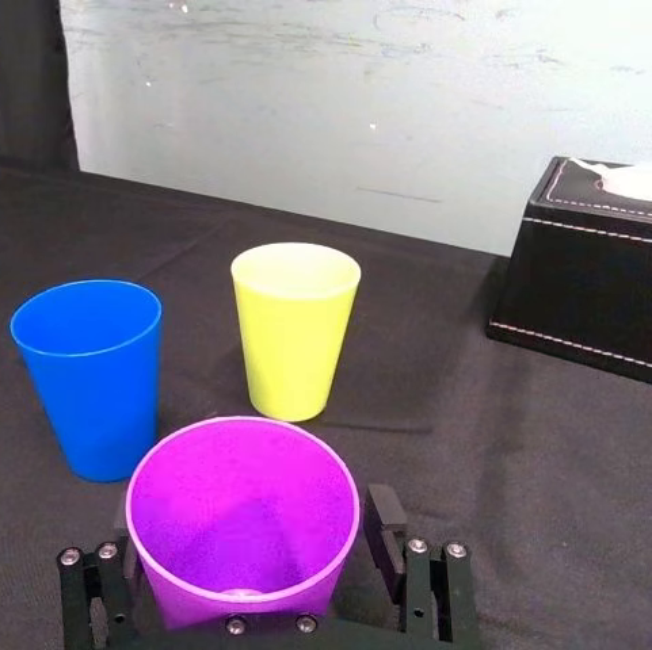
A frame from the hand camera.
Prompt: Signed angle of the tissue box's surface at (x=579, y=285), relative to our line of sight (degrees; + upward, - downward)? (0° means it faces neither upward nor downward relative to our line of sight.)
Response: -23

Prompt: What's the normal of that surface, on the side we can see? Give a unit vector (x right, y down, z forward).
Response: [-0.42, 0.45, -0.79]

